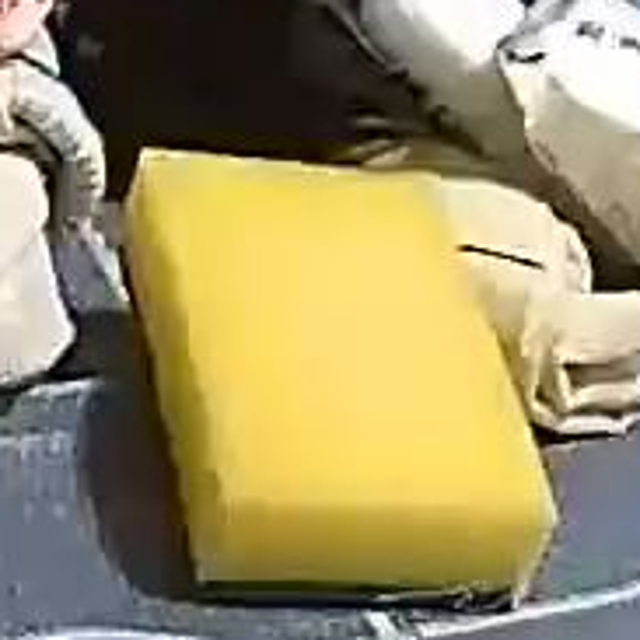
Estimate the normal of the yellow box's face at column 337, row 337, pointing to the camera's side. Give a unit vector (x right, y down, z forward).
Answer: x=0.27, y=-0.71, z=-0.65
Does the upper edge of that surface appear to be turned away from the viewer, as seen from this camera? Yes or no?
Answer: Yes.
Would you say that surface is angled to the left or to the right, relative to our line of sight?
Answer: Right.
